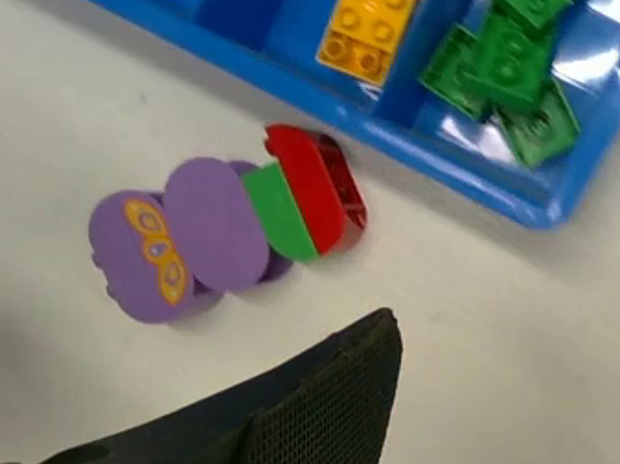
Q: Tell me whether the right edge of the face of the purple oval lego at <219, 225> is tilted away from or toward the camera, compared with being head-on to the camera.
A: Toward the camera.
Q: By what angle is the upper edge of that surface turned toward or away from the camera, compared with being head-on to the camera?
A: 3 deg toward the camera.
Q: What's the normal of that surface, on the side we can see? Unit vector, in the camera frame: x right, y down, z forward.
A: [-0.37, 0.05, -0.93]
